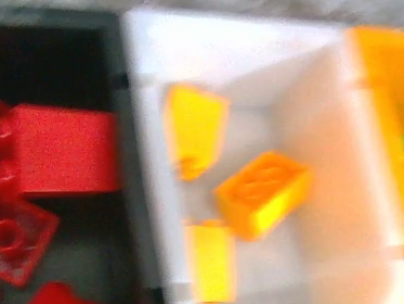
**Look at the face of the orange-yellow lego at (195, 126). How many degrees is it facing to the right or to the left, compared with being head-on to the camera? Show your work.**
Normal (right, down, forward): [0.36, -0.32, -0.88]
Result: to the right by 22°

